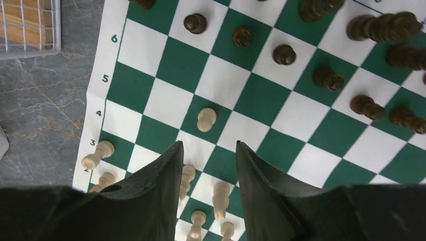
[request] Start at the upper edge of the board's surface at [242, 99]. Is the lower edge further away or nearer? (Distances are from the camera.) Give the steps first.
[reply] Normal (right, down, forward): [-0.12, 0.37, -0.92]
Result: further away
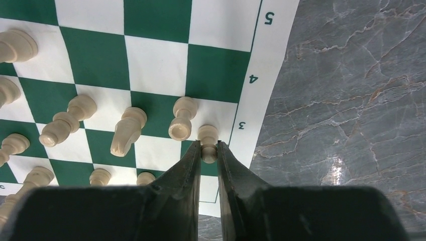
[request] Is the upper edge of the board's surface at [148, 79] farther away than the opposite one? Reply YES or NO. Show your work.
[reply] Normal (right, down, forward): [-0.01, 0.55, -0.83]
Result: NO
